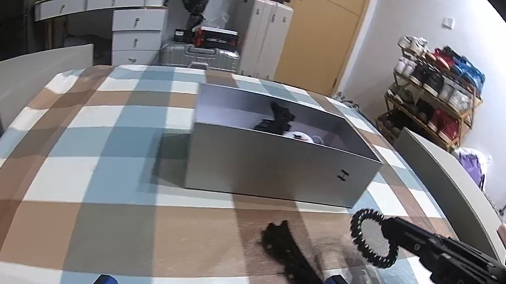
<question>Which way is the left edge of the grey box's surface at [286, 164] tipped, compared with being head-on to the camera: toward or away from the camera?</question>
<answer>toward the camera</answer>
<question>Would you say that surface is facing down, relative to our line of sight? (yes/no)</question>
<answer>yes</answer>
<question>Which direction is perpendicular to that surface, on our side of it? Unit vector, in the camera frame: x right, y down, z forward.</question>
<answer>(0.15, 0.52, -0.84)</answer>
